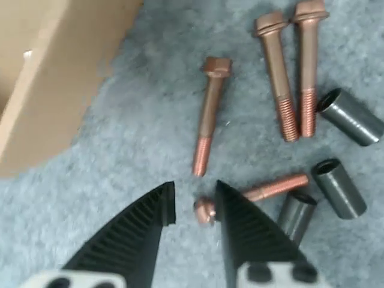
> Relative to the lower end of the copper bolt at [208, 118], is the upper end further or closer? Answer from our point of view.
closer
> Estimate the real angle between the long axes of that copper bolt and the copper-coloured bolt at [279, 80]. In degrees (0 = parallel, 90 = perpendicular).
26 degrees
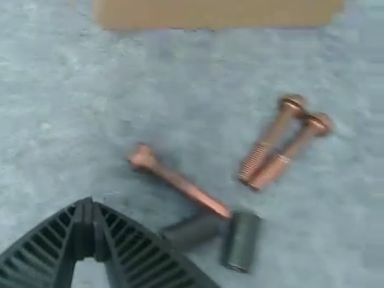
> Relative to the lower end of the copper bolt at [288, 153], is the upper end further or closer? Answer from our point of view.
further
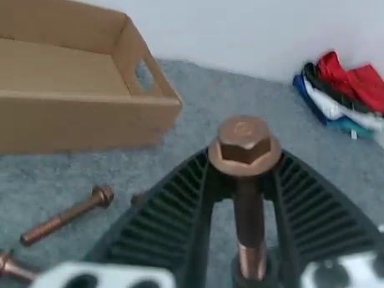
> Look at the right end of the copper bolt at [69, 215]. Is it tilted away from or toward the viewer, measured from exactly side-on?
away from the viewer
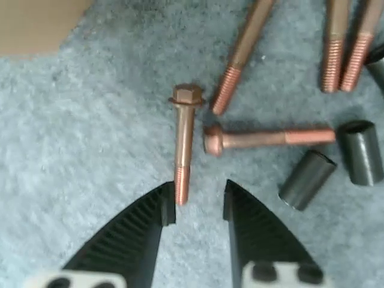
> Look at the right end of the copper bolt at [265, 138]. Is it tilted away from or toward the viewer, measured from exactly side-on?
away from the viewer
